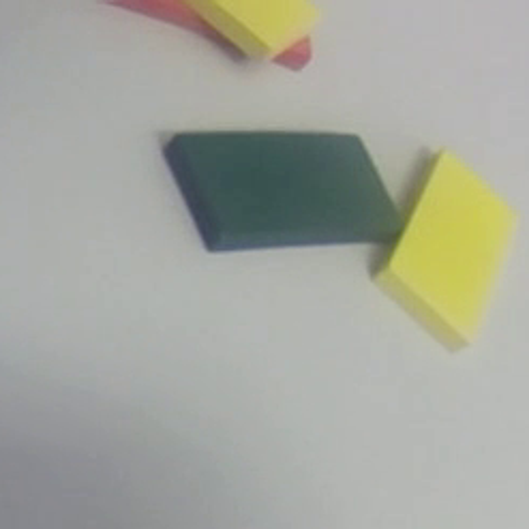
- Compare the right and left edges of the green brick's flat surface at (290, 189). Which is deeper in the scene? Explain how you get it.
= Normal (right, down, forward): (0.48, -0.46, -0.75)
Result: The right edge.
